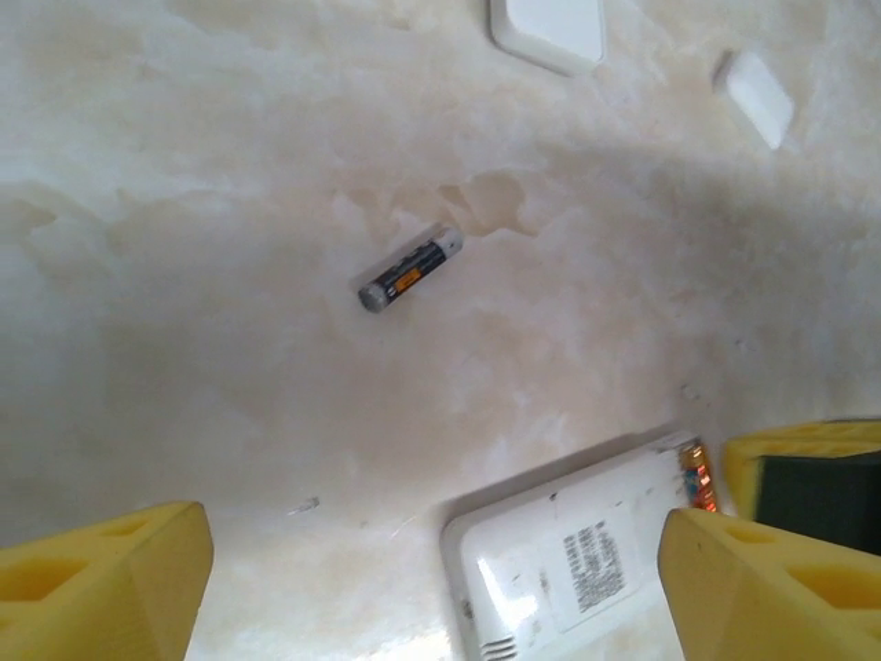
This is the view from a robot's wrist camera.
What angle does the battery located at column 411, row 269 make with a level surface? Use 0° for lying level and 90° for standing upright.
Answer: 1°
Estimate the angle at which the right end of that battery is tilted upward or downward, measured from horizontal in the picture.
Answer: upward by 37°
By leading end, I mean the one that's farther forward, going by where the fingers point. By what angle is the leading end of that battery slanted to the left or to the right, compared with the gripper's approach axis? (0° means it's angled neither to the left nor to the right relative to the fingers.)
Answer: to the right by 43°
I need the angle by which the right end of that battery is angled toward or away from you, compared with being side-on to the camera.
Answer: away from me by 32°
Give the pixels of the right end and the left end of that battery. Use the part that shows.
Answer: column 460, row 232 and column 363, row 305
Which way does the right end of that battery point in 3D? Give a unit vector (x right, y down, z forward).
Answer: (0.65, -0.57, 0.50)
